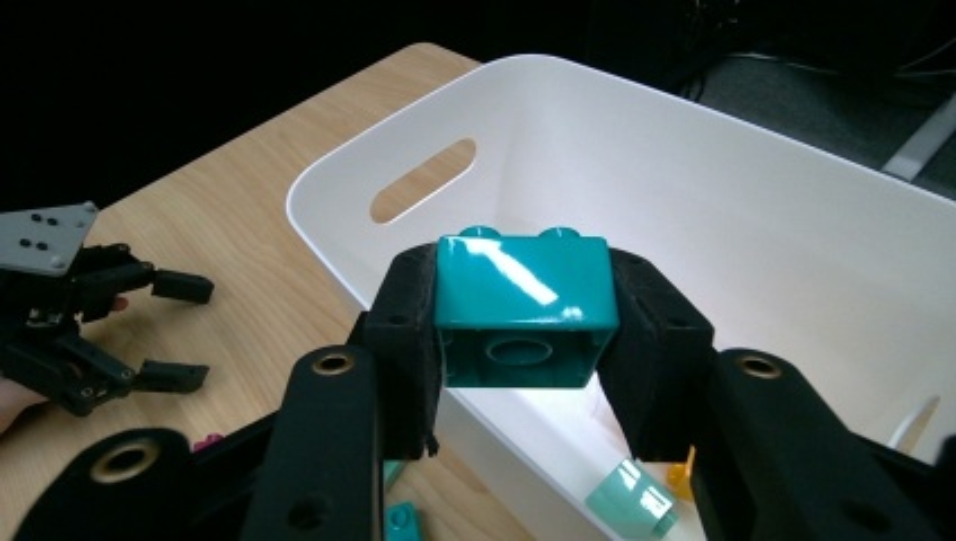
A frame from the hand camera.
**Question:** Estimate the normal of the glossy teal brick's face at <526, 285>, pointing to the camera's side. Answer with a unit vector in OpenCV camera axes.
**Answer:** x=-0.07, y=-0.45, z=-0.89

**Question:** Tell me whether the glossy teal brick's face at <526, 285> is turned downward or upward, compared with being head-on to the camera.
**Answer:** up

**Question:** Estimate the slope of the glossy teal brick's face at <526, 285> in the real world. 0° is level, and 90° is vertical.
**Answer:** 13 degrees

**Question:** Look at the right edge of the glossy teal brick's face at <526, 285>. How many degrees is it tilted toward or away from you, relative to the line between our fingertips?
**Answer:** 5 degrees toward

